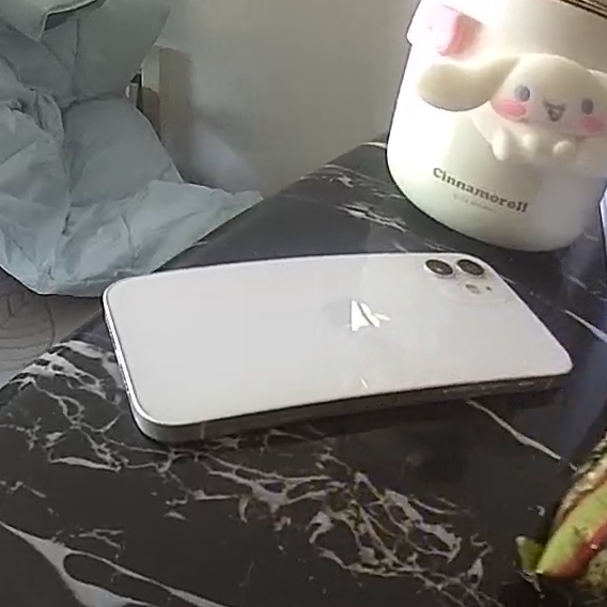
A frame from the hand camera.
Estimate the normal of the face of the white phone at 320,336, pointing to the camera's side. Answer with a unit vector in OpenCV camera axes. [0.15, -0.80, -0.58]
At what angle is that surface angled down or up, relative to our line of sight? 51 degrees up
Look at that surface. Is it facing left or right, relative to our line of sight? right
